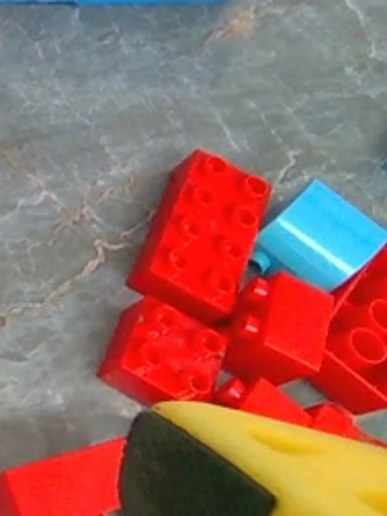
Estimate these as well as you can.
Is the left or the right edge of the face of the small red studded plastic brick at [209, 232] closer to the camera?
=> left
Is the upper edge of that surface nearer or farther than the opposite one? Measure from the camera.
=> farther
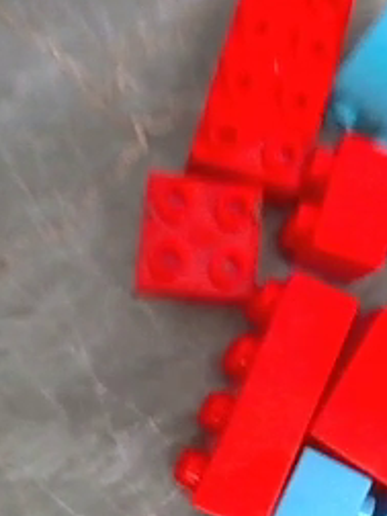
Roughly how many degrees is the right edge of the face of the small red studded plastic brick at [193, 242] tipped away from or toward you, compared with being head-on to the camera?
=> 4° away
